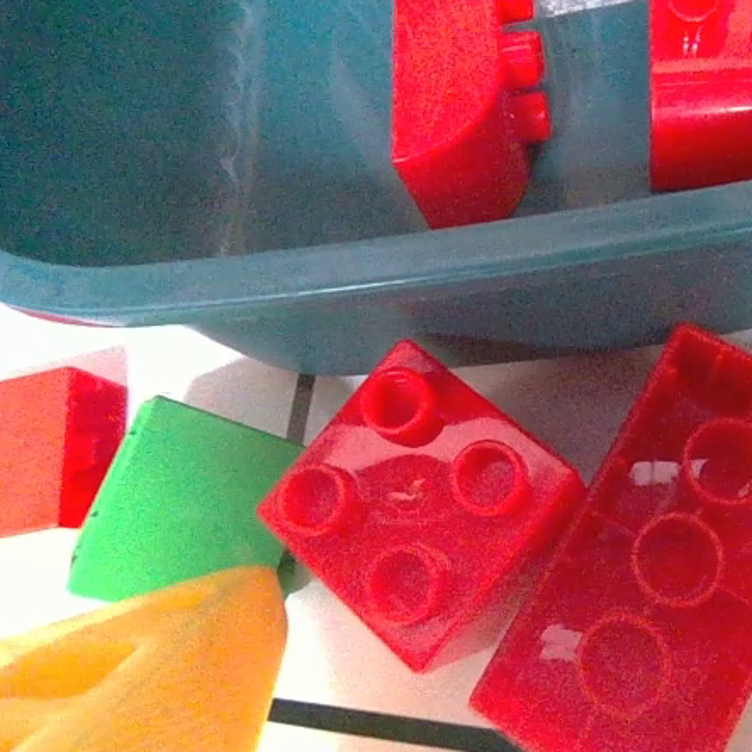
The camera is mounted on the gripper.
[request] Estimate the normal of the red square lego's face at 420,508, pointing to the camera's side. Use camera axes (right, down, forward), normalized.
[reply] x=-0.35, y=-0.26, z=-0.90
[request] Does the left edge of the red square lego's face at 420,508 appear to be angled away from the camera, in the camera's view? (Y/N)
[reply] Y
